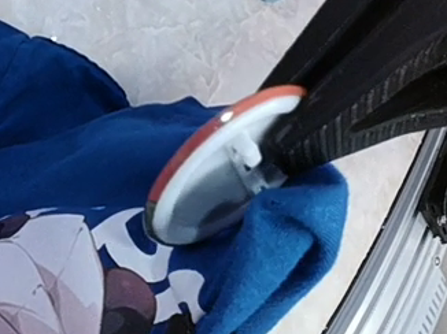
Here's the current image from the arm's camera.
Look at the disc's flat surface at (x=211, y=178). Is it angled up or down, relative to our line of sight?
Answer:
down
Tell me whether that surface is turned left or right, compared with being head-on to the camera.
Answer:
right
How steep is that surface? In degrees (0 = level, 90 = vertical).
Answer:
49 deg
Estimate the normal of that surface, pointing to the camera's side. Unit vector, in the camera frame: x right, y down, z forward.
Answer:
[0.52, 0.65, -0.56]
